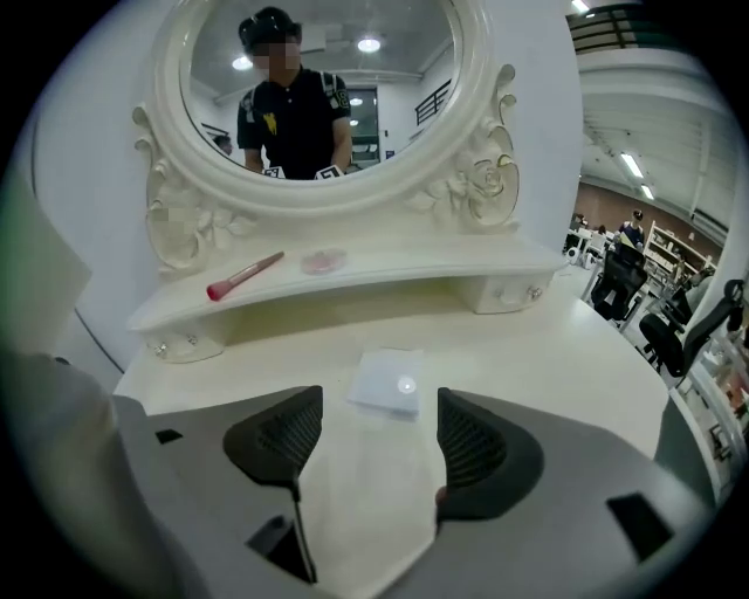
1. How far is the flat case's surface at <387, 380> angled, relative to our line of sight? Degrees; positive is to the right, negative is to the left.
-1
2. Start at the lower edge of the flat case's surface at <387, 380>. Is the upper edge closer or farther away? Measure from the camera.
farther away
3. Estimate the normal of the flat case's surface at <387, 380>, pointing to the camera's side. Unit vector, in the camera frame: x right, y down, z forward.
x=-0.06, y=-0.82, z=-0.58
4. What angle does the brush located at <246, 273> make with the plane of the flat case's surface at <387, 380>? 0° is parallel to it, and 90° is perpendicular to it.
2°
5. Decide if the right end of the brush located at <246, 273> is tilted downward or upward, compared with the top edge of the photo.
upward
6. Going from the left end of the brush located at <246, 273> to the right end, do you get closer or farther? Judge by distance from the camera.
farther
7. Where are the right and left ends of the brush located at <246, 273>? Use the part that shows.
<283, 253> and <208, 297>
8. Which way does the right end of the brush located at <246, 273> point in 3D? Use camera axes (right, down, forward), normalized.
x=0.31, y=-0.53, z=0.79
